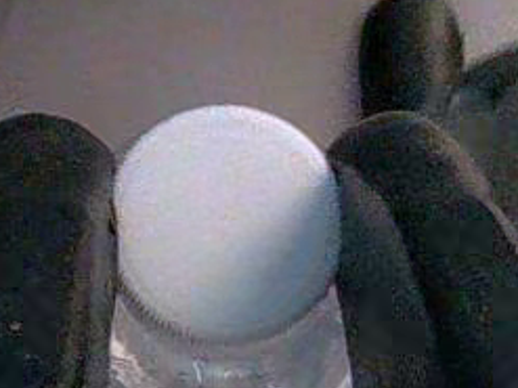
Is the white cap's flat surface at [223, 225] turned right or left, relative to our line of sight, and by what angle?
9 deg right
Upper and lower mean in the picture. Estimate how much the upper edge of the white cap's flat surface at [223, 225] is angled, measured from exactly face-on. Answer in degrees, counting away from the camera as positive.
4
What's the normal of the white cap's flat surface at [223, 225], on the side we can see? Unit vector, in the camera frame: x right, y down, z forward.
[0.20, -0.11, -0.97]
